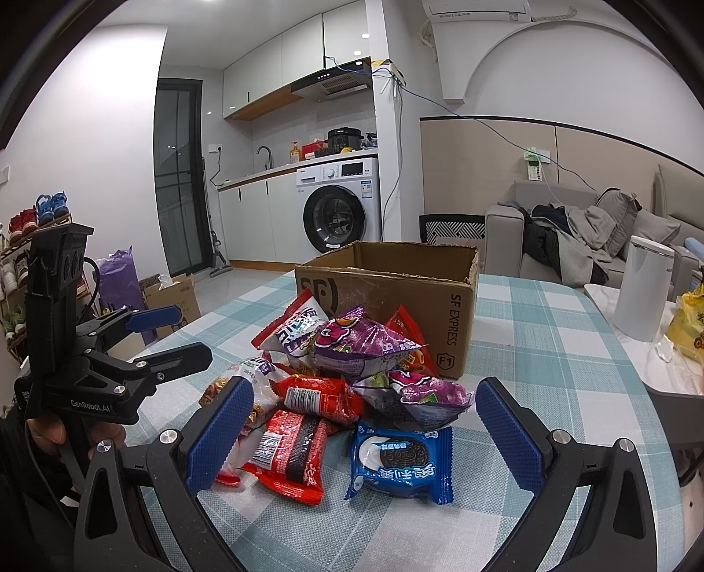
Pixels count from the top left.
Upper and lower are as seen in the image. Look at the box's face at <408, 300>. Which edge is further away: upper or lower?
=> Lower
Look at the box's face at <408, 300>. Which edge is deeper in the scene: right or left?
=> Left
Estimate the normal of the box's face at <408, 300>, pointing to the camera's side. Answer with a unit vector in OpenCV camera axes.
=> (-0.51, 0.32, -0.80)
